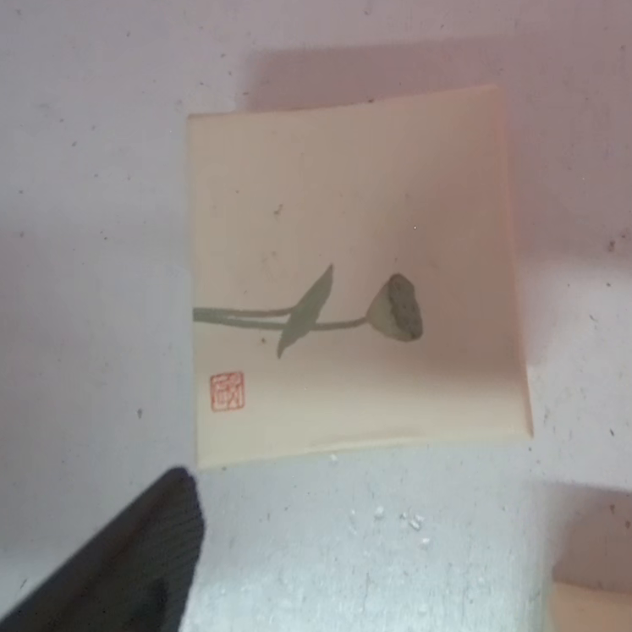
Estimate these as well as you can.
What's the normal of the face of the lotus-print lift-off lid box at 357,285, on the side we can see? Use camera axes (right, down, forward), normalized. x=-0.24, y=0.07, z=-0.97
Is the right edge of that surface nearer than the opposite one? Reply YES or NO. YES
